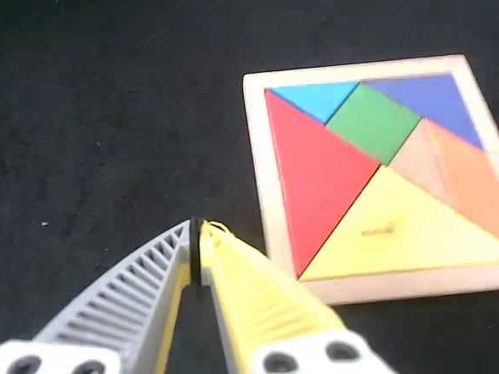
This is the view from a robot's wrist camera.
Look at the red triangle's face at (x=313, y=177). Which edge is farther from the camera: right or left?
right
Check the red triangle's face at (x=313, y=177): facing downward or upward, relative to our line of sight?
up
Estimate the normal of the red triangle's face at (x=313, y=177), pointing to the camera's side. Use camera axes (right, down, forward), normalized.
x=0.08, y=-0.34, z=-0.94
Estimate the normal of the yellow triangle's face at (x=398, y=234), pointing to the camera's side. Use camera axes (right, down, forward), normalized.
x=0.03, y=-0.35, z=-0.94
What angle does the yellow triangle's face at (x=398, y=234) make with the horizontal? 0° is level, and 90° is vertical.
0 degrees
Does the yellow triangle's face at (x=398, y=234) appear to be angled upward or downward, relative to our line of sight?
up
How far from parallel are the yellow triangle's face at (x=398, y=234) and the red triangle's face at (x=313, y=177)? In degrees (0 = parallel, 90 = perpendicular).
3 degrees
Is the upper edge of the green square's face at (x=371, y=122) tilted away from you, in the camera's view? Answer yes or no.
yes
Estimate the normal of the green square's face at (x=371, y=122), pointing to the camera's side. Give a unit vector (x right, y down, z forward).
x=0.04, y=-0.34, z=-0.94
